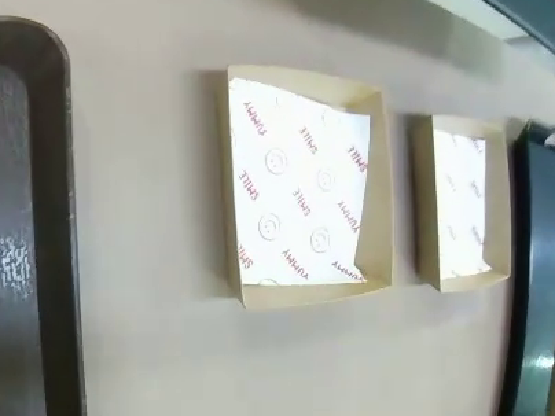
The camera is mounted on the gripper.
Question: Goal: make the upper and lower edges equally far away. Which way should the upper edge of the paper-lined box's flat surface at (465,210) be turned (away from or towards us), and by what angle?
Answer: 0 deg.

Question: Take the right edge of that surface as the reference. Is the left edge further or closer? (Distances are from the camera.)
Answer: Closer.

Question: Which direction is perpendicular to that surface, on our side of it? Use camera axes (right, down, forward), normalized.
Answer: [0.57, -0.03, -0.82]

